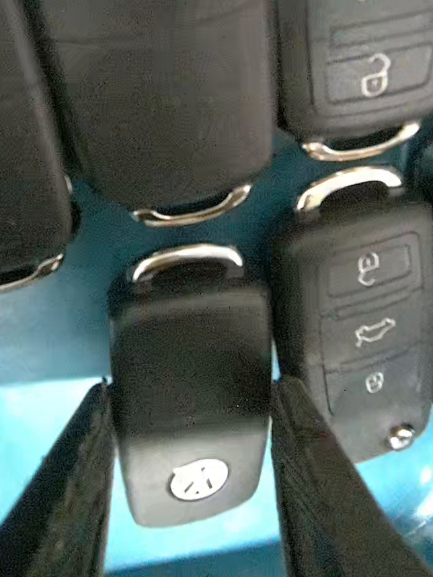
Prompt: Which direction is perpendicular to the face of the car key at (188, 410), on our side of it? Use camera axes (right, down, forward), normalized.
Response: x=0.18, y=0.53, z=-0.83

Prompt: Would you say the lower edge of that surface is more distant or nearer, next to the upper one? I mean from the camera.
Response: More distant.

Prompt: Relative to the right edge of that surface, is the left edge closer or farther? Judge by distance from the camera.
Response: Closer.

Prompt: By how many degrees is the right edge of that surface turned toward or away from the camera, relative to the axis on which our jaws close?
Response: 8° away from the camera.

